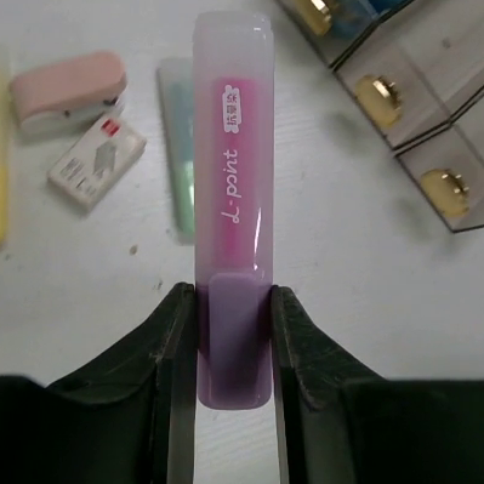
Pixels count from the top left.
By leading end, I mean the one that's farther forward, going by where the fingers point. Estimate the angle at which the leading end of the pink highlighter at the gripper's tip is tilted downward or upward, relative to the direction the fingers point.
41 degrees upward
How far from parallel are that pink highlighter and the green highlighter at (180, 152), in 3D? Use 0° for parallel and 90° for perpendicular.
11 degrees
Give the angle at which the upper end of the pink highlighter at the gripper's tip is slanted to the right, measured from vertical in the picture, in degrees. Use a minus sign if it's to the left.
0
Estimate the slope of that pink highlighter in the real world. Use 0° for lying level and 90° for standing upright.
10 degrees
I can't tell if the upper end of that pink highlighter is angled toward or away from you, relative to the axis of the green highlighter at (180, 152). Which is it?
toward me
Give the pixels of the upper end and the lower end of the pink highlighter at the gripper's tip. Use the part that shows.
(235, 12) and (234, 409)
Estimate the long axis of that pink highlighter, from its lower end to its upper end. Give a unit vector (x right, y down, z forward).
[0.00, -1.00, -0.03]
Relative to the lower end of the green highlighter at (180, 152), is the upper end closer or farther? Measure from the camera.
farther
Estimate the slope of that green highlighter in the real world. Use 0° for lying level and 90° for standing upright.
1 degree
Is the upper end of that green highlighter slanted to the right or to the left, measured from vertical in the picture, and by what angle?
4 degrees to the left
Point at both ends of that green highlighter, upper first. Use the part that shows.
(174, 58) and (187, 239)
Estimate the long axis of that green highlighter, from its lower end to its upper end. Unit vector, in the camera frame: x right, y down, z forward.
[-0.08, -0.99, 0.14]
